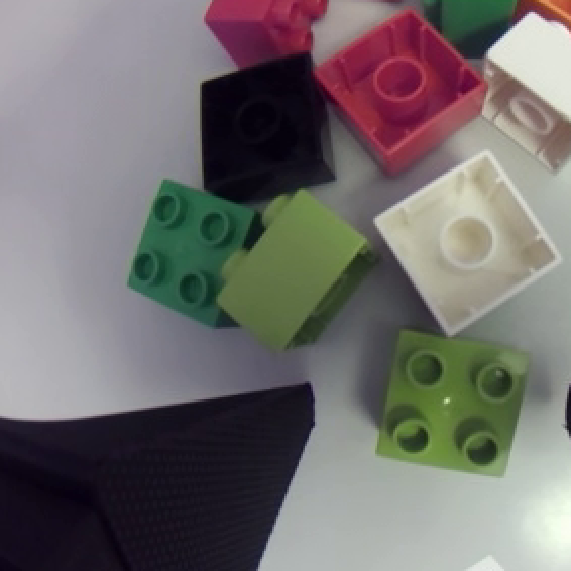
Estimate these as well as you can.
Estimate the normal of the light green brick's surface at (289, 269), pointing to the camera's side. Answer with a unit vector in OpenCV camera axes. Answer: (-0.30, -0.04, -0.95)
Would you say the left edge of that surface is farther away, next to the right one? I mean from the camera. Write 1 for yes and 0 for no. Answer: 1
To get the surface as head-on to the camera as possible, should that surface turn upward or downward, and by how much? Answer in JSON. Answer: {"turn": "down", "degrees": 5}
